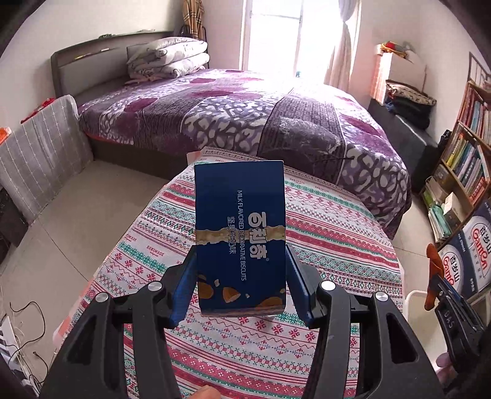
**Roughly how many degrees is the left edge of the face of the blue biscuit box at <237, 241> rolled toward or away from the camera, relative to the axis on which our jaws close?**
1° away from the camera.

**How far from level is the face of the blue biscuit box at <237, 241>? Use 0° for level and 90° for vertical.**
40°.

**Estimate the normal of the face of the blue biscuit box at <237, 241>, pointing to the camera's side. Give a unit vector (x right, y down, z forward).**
x=0.02, y=-0.06, z=-1.00

